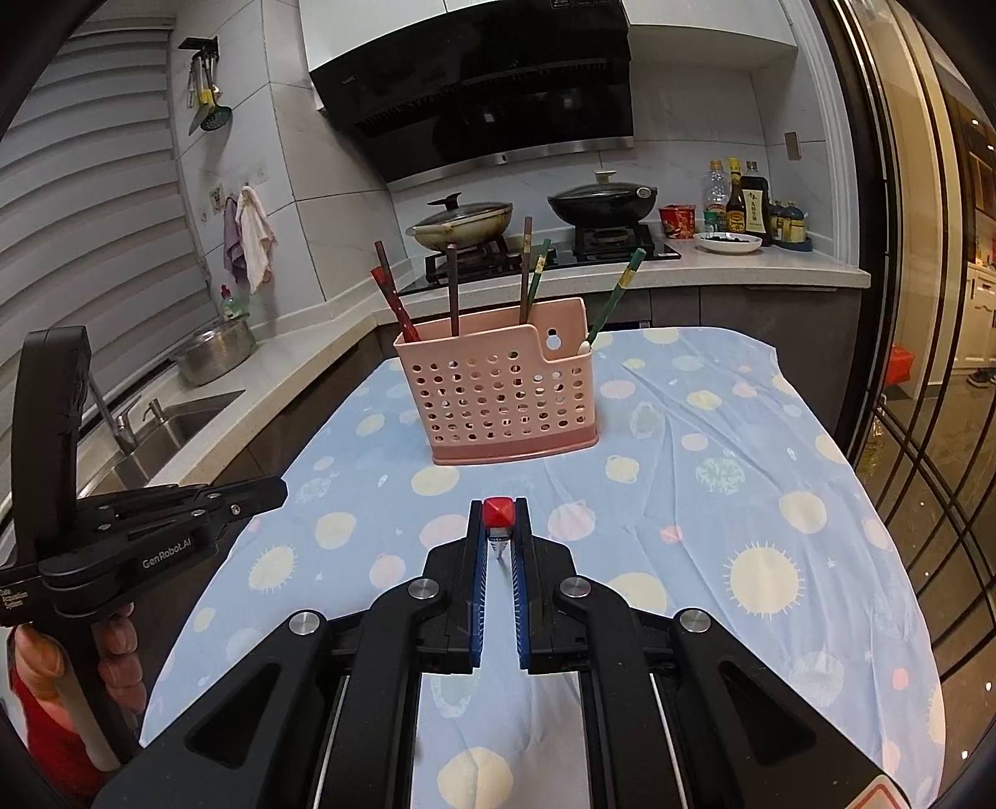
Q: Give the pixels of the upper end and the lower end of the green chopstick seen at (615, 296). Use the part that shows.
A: (643, 249) and (588, 343)
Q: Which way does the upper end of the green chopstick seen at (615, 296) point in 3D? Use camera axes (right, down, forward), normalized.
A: [0.27, -0.61, -0.75]
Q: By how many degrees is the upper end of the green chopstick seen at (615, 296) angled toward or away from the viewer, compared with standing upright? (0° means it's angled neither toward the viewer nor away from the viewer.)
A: 14° toward the viewer
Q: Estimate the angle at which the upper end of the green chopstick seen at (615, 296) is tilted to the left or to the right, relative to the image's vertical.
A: 30° to the right
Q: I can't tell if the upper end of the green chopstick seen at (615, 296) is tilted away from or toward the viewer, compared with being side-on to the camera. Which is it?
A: toward the viewer
